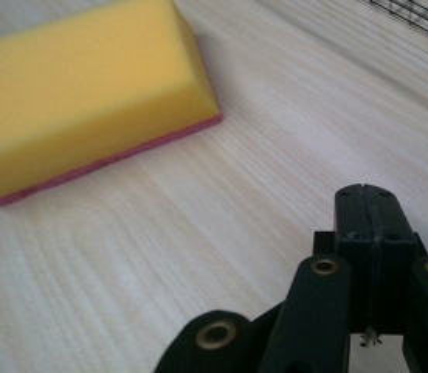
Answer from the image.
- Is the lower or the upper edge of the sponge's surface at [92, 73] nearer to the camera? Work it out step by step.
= Normal (right, down, forward): [-0.36, -0.41, -0.84]
Result: Lower
